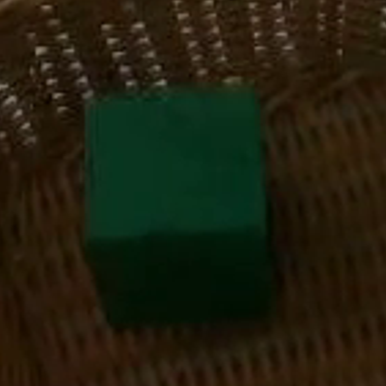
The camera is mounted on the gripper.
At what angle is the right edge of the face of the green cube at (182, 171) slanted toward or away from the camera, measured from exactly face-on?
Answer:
Toward the camera by 4°
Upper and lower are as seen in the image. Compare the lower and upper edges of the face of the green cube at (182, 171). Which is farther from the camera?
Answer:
The upper edge
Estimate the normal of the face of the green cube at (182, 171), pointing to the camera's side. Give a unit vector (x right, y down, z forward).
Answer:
x=-0.06, y=-0.54, z=-0.84
